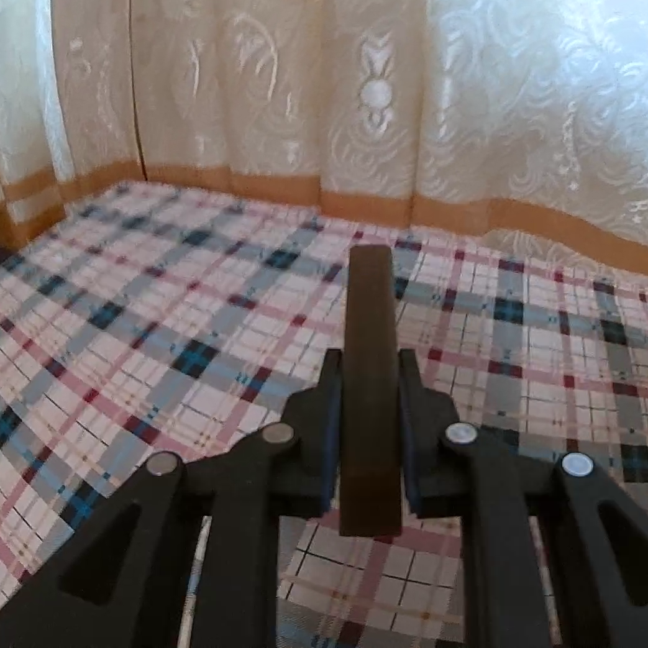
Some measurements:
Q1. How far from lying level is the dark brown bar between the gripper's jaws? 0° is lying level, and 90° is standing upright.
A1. 12°.

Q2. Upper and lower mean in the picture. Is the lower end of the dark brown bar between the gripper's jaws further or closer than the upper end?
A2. Closer.

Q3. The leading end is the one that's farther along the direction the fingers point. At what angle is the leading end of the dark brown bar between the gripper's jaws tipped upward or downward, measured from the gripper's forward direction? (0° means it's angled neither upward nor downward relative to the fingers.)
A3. Up by 32°.

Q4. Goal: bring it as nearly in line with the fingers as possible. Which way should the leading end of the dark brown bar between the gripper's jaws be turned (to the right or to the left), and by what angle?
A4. 0°.

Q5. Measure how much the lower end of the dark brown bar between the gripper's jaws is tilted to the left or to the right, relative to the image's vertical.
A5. 0°.

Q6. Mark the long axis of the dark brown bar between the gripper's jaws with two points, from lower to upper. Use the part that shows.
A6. (370, 536) and (370, 245)

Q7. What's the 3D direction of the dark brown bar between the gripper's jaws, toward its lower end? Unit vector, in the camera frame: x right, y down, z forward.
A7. x=-0.08, y=0.83, z=-0.56

